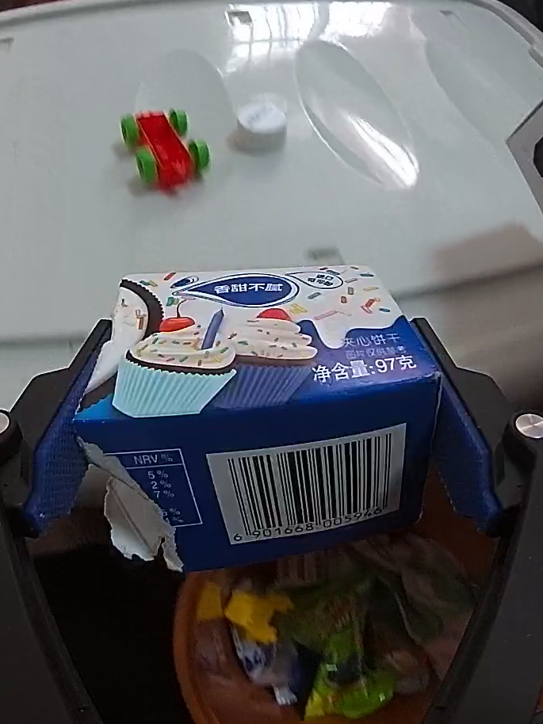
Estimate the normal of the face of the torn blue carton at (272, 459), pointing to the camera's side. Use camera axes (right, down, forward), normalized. [0.12, 0.46, -0.88]
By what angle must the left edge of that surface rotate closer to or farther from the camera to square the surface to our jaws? Turn it 6 degrees farther from the camera
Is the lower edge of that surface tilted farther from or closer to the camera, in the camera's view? Farther from the camera
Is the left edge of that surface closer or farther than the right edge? Closer
